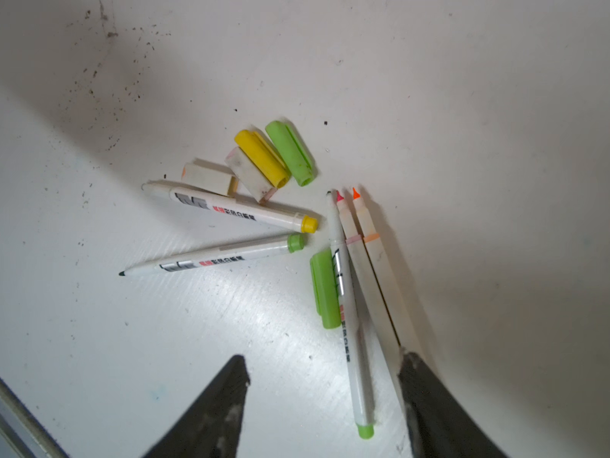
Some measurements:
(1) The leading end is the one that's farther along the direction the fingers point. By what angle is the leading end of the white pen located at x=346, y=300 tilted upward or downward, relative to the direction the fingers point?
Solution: up by 56 deg
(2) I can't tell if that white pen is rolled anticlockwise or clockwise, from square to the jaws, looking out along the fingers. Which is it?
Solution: anticlockwise
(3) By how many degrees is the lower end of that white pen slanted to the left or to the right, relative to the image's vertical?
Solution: right by 8 deg
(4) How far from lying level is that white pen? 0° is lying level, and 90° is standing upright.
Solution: 1 deg
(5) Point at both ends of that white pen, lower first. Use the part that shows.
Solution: x=367, y=438 and x=330, y=190
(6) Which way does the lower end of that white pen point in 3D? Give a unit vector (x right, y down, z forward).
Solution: [0.14, 0.98, -0.11]
